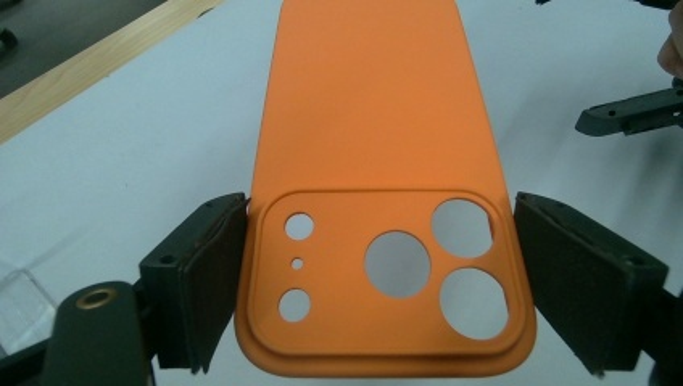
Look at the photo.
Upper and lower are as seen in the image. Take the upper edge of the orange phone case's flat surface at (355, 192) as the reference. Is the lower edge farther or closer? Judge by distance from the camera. Closer.
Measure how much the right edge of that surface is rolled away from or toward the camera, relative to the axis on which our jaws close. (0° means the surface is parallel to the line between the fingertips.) 0°.
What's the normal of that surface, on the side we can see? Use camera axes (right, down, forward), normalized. [-0.01, -0.49, -0.87]
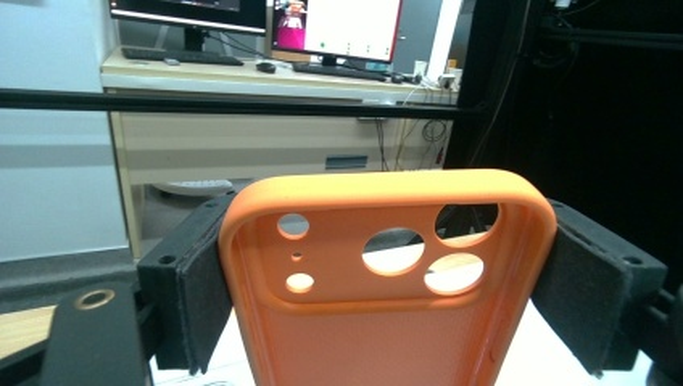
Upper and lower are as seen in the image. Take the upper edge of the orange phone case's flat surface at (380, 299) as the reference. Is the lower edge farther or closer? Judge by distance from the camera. Farther.
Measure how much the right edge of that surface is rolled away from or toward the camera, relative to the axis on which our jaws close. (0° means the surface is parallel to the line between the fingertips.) 2° away.
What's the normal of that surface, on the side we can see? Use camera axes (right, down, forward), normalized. [0.03, 0.47, -0.88]
